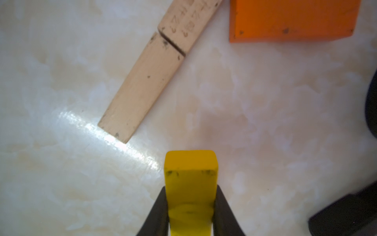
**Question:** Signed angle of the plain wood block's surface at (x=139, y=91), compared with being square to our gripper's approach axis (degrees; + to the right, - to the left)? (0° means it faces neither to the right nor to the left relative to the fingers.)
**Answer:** 6

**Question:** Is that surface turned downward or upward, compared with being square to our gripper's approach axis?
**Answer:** up

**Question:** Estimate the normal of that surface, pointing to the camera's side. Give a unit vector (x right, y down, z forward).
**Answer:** (0.10, 0.23, -0.97)

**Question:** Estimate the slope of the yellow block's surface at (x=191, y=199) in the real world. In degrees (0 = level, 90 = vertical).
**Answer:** 6°

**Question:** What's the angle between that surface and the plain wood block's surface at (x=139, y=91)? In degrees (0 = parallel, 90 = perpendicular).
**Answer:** 7°

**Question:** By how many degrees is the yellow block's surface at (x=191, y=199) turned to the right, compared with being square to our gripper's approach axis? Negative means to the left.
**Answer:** 0

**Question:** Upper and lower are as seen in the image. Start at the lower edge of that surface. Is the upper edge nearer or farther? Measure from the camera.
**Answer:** nearer

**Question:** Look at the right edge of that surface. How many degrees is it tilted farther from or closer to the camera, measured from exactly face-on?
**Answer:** 1° farther

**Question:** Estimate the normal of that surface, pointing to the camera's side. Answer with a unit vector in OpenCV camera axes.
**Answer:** (0.00, 0.31, -0.95)

